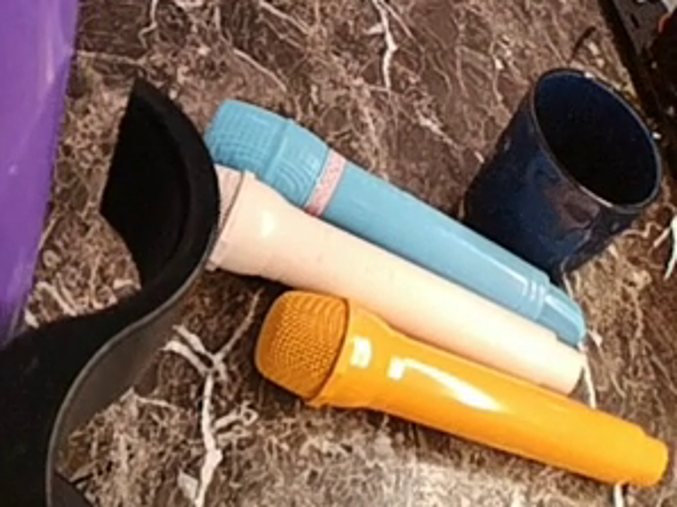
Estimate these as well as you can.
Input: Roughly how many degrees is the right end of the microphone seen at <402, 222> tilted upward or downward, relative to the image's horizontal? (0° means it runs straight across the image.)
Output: Downward by 29 deg
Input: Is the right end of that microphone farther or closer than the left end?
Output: Farther
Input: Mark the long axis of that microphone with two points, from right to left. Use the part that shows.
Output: <588, 328> and <212, 122>
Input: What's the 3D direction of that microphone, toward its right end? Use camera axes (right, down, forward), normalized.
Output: [0.87, 0.45, 0.19]
